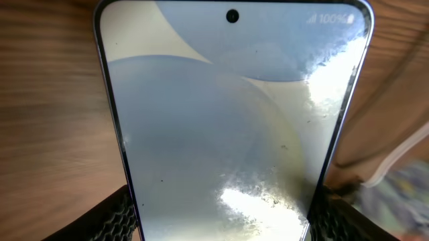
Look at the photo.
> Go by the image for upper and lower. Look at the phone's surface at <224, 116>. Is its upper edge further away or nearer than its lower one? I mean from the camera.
Nearer
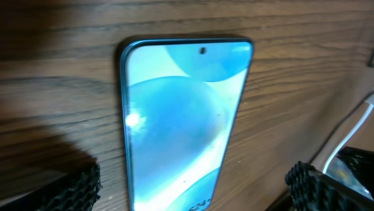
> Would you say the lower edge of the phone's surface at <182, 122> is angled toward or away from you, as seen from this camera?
Away
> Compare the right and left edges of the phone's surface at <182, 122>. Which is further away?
Right
